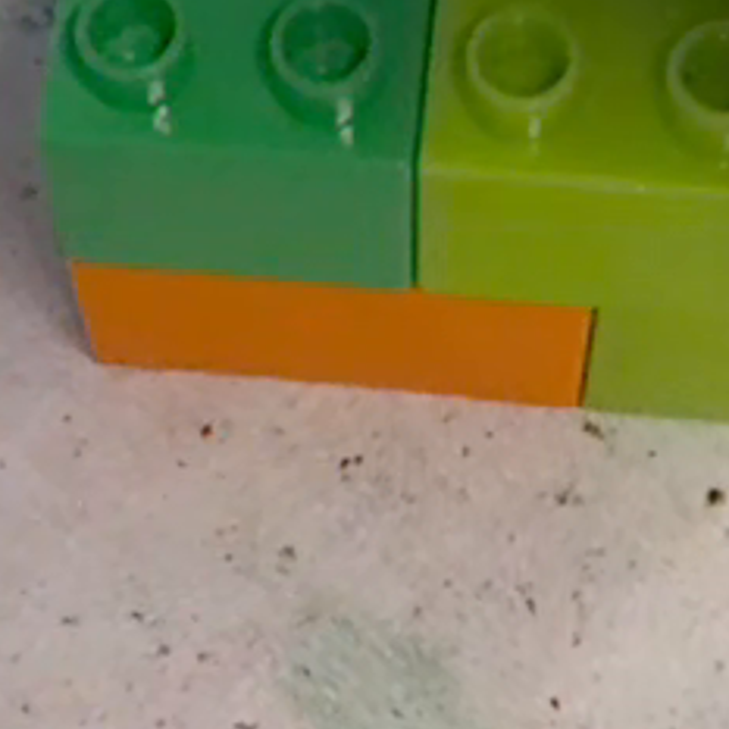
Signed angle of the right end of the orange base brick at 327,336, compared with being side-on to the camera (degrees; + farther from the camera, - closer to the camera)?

-5

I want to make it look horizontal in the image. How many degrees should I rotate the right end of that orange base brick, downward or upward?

turn it up by 6°

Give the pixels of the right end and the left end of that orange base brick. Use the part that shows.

586,361 and 70,311

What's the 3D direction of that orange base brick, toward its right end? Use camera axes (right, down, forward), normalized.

x=0.99, y=0.09, z=-0.06

